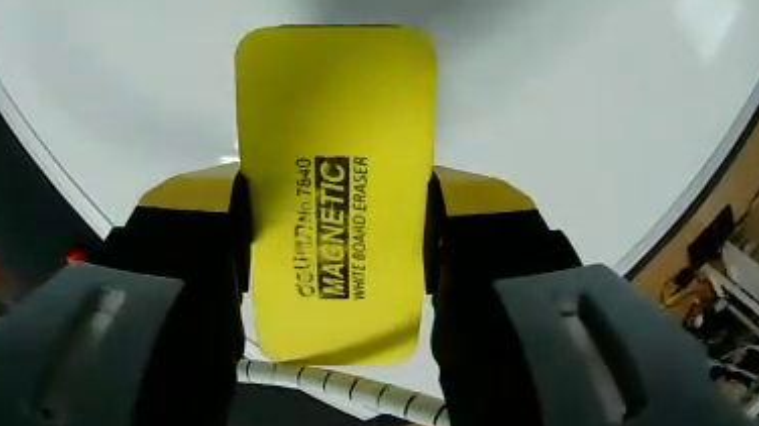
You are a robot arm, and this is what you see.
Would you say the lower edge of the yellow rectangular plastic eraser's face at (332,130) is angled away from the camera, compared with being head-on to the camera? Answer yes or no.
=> yes
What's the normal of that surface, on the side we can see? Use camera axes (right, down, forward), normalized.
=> (0.08, 0.39, -0.92)
